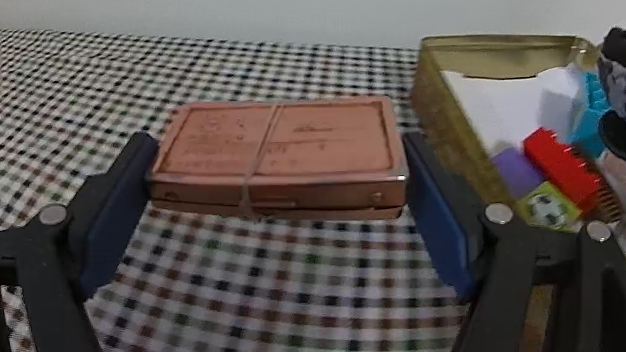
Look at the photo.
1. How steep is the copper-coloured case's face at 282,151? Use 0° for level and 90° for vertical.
6 degrees
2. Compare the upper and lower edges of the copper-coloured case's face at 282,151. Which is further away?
upper
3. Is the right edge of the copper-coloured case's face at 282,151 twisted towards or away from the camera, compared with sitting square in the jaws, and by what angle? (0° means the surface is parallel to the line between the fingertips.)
7 degrees towards
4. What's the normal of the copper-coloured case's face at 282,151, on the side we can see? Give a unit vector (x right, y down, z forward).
x=-0.05, y=-0.69, z=-0.72
